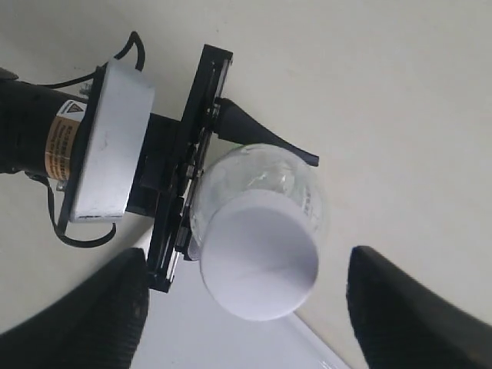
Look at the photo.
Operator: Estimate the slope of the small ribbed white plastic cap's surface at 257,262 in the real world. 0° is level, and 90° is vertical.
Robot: 5 degrees
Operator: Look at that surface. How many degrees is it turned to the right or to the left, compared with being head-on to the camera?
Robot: left by 5 degrees
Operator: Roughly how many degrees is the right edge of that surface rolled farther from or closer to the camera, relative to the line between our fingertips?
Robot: closer by 8 degrees
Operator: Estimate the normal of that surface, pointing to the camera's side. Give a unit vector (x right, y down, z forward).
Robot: [-0.11, -0.03, -0.99]
